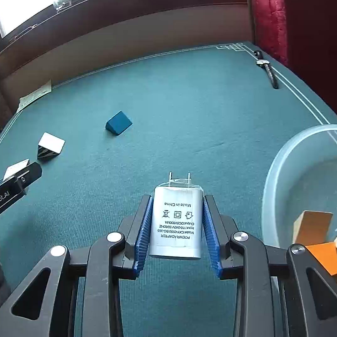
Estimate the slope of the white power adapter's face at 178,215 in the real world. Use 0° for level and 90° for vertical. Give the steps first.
Normal (right, down, forward): x=-0.05, y=-0.52, z=-0.85
Up: x=-0.20, y=-0.60, z=-0.77
Result: 11 degrees
